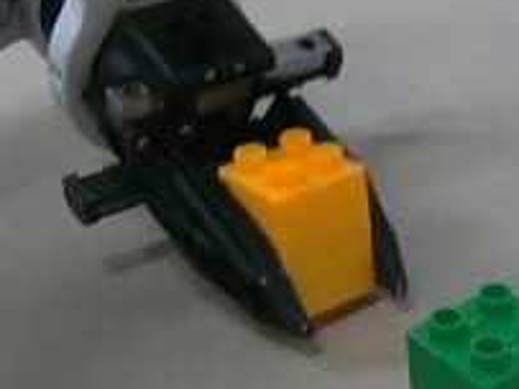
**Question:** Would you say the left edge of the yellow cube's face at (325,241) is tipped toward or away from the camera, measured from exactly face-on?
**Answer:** toward

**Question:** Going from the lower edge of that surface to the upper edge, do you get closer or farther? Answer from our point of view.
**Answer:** closer

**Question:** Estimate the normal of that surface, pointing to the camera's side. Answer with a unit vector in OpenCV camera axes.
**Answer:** (0.42, 0.36, -0.83)

